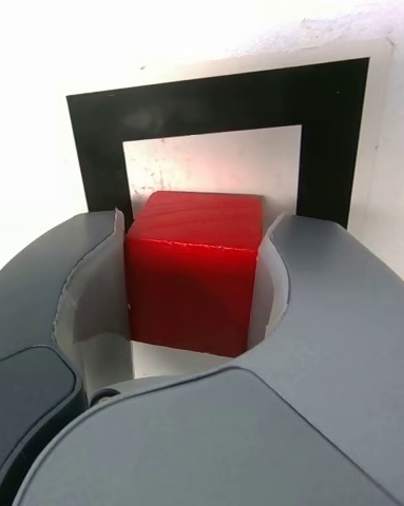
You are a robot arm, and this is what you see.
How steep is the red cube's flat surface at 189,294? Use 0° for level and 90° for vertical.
9 degrees
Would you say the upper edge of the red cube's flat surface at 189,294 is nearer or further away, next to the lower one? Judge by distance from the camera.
nearer
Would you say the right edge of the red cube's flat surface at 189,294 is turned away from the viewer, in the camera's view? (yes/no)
no
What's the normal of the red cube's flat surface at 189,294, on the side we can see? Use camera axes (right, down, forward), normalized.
[-0.16, 0.42, -0.89]
